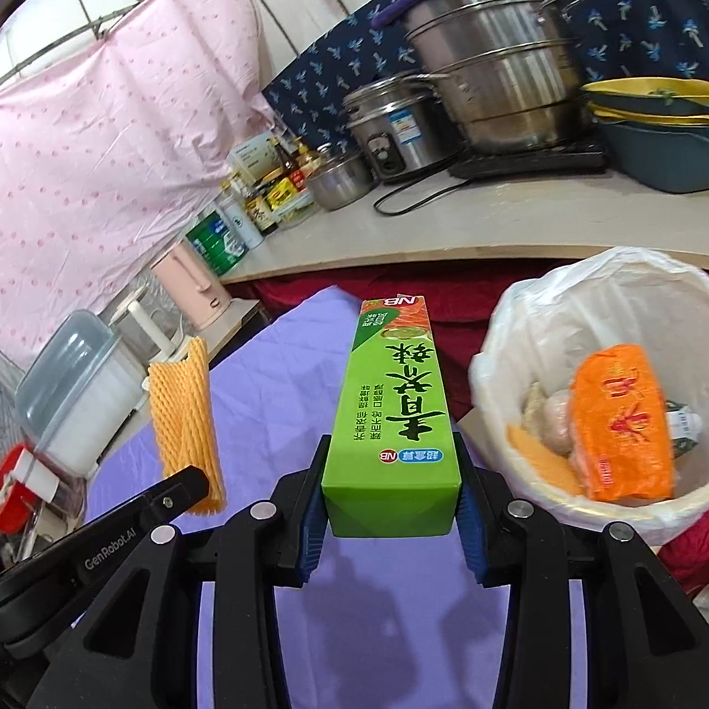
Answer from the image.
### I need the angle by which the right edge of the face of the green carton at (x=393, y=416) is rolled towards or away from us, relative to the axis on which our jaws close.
towards by 1°

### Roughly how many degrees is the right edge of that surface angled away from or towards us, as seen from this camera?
towards by 1°

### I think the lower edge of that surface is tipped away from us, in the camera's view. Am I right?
no

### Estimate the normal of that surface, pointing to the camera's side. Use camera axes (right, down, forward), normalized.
(-0.08, -0.85, -0.53)

